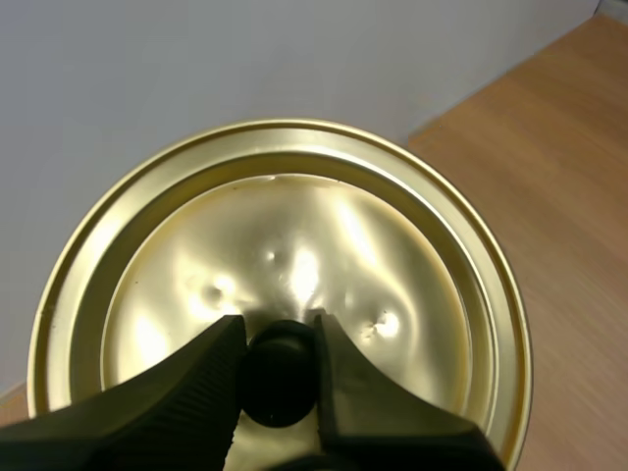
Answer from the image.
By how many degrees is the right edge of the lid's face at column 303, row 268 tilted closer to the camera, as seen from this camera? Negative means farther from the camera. 2
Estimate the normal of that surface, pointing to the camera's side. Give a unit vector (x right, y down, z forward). (-0.01, -0.15, -0.99)
